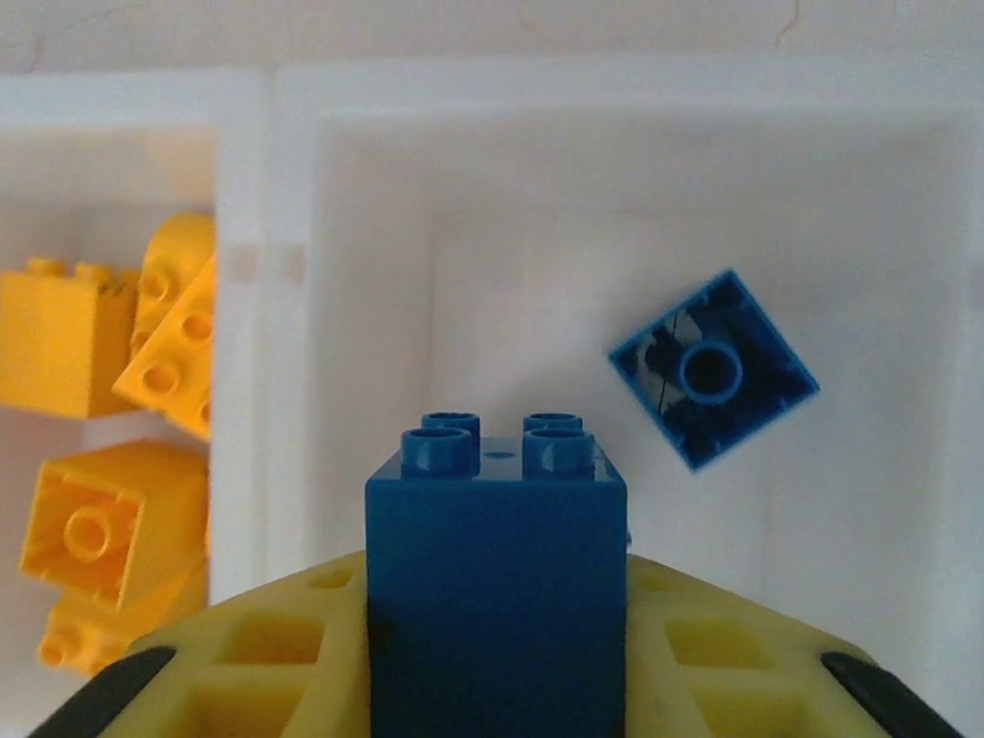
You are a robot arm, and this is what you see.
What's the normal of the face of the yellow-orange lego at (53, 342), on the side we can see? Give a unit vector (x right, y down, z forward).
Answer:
[-0.09, 0.04, -0.99]
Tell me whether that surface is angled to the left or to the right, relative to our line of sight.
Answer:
To the left.
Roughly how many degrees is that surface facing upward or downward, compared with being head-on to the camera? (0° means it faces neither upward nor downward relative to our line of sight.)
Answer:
Downward by 1°.
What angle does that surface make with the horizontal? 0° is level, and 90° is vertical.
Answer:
3°.
